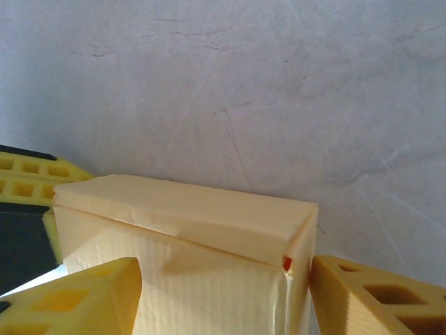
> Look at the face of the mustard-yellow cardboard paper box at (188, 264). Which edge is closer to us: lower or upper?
the upper edge
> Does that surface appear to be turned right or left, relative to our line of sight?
left
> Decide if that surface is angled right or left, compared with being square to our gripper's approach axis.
left
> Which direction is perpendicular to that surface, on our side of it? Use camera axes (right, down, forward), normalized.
x=-0.46, y=0.18, z=-0.87
